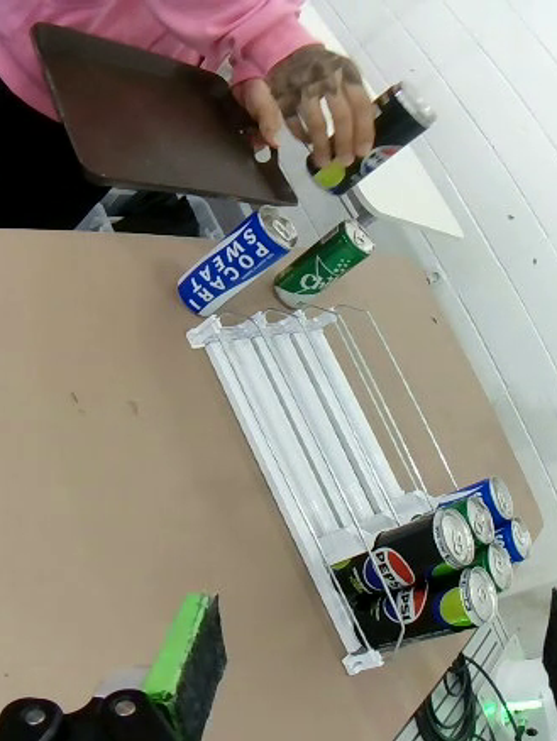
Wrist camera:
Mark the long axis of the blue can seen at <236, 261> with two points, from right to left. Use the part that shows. <287, 219> and <185, 304>
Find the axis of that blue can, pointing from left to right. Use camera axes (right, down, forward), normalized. (0.71, -0.48, -0.51)
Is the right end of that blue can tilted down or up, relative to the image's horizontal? up
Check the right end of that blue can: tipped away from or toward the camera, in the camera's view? toward
